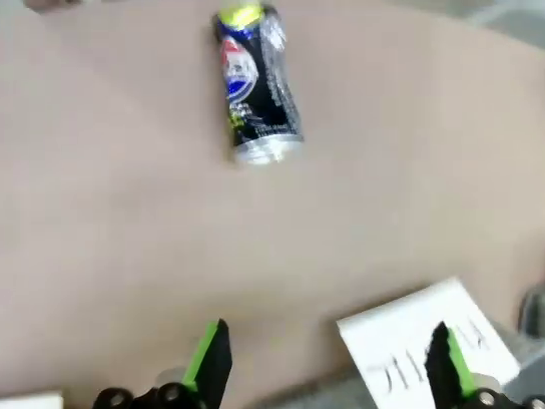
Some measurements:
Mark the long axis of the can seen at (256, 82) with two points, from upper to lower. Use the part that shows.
(244, 1) and (269, 163)
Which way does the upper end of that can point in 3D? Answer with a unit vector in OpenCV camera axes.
x=-0.17, y=-0.99, z=0.01
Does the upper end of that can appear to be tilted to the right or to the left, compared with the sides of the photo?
To the left.
